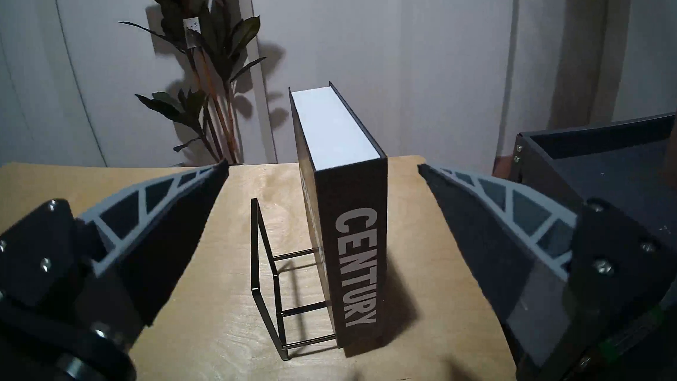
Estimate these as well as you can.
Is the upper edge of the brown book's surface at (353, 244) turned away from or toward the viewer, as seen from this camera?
toward the viewer
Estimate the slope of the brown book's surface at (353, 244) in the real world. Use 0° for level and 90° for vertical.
90°
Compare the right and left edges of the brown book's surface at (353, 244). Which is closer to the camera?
the left edge
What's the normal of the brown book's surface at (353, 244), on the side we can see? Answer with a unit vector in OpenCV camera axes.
[0.24, 0.62, -0.75]
